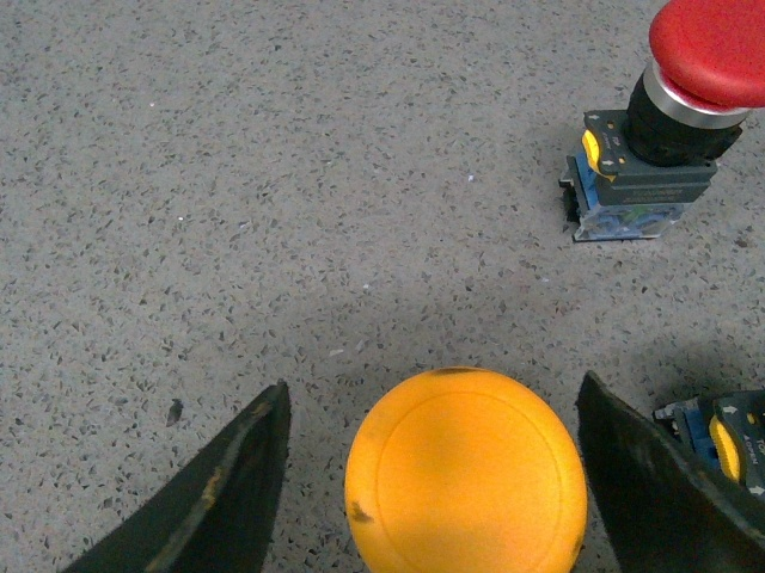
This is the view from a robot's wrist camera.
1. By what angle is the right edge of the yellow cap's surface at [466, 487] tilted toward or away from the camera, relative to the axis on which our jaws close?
3° toward
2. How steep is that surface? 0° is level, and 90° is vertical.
1°
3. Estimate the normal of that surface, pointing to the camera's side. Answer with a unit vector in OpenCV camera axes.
x=-0.02, y=-0.44, z=-0.90
